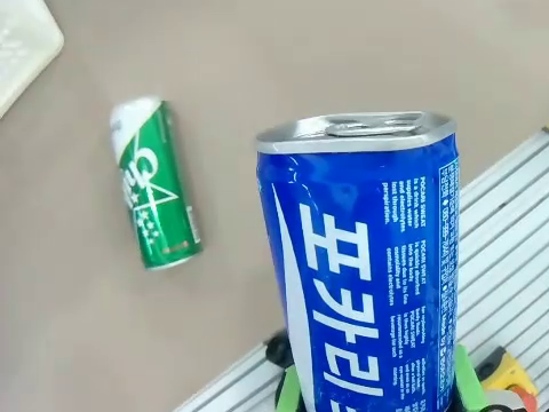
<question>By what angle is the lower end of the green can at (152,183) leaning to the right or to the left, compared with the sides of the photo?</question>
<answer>right by 14°</answer>
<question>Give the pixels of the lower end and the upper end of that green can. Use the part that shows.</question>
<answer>(175,265) and (133,100)</answer>
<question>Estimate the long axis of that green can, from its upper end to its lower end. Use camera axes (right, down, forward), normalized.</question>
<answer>(0.25, 0.96, 0.10)</answer>
